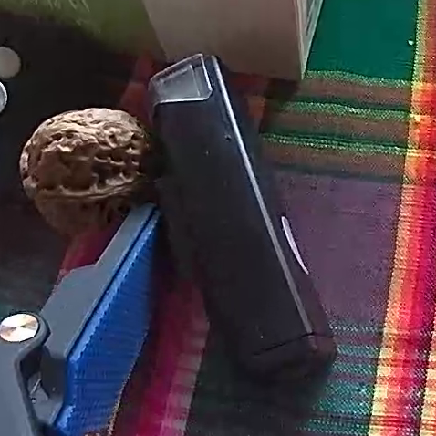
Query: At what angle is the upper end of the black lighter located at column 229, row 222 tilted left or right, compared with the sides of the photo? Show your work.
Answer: Ends: upper column 175, row 61; lower column 292, row 378
Result: Left by 20°
